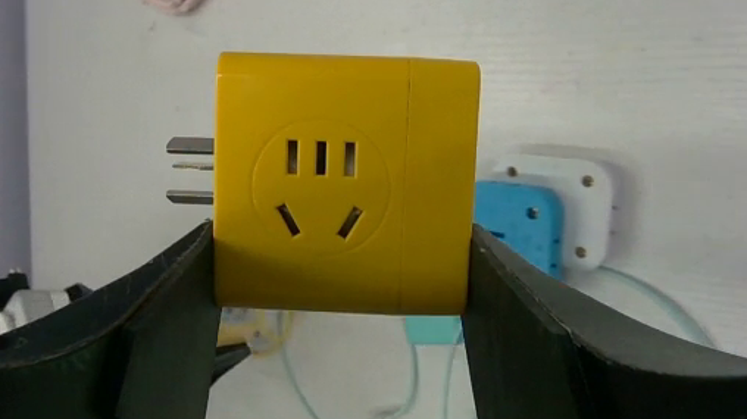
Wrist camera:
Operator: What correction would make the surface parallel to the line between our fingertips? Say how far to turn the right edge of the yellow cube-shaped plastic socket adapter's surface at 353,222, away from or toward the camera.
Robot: turn it away from the camera by 3 deg
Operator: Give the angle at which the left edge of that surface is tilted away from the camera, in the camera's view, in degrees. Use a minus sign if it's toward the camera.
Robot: 3
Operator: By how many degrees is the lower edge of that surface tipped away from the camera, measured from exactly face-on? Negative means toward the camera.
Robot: 13
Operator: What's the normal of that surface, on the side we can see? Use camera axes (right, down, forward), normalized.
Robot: (-0.01, 0.20, -0.98)
